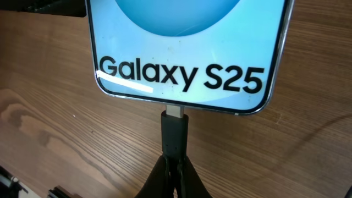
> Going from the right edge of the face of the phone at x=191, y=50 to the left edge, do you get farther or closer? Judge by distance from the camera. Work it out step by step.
Normal (right, down, forward): x=-0.26, y=0.36, z=-0.90
Result: farther
